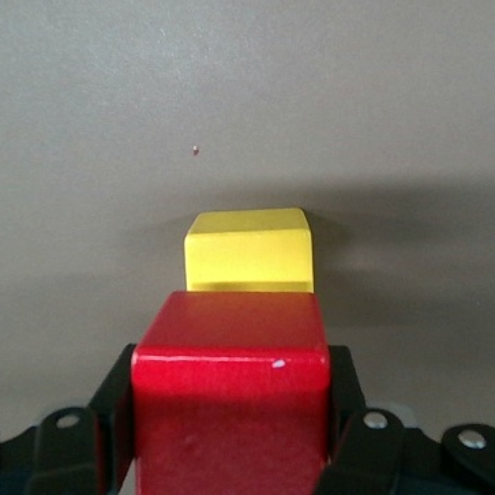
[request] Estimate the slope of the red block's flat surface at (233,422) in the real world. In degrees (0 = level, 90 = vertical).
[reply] 4 deg.
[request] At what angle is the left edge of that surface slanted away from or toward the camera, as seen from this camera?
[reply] Away by 6 deg.
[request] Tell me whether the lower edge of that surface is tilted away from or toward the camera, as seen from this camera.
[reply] Away.
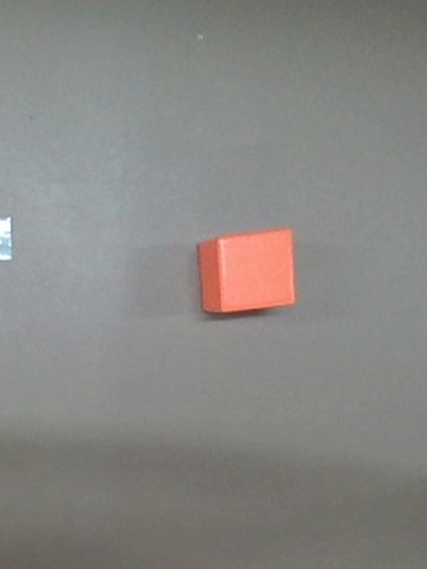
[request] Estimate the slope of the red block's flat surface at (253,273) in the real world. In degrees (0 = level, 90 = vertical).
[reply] 0 deg.
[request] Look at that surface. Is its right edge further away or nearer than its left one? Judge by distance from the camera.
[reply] Further away.
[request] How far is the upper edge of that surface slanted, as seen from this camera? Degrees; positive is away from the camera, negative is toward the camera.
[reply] 2
